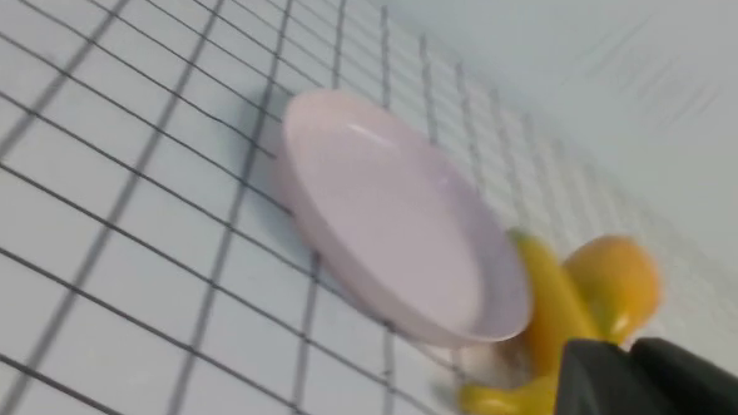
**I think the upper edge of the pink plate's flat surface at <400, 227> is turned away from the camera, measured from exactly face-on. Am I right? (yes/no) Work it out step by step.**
Normal (right, down, forward): (0.62, -0.63, -0.47)
Result: Yes.

